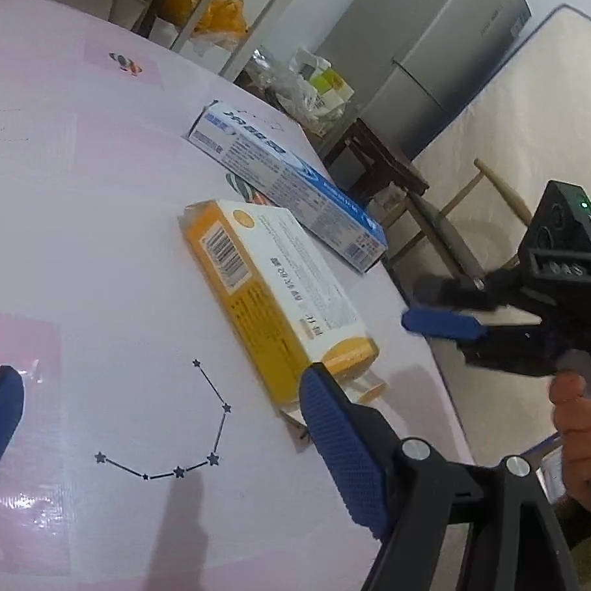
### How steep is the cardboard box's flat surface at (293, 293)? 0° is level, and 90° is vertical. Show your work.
Normal (right, down, forward): x=0.63, y=-0.57, z=-0.53
Up: x=0.66, y=-0.58, z=-0.48
Result: 3°

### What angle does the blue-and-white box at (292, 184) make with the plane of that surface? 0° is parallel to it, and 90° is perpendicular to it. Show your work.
Ends: left (199, 116); right (379, 259)
Axis, right to left (right, down, forward): x=-0.76, y=-0.60, z=-0.24
Other normal: x=0.63, y=-0.57, z=-0.53
Result: 0°

